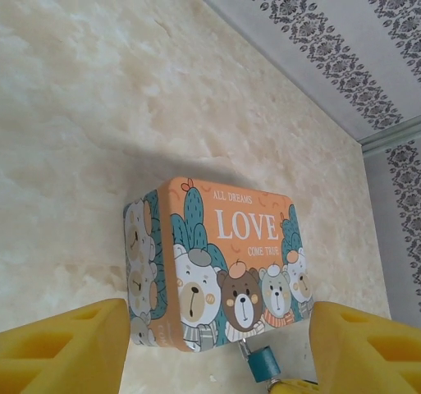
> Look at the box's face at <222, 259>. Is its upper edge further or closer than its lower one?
Further.
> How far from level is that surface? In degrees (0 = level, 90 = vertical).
0 deg.
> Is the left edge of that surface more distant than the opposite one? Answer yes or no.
No.
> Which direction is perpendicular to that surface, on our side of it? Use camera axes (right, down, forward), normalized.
(0.68, -0.29, -0.68)
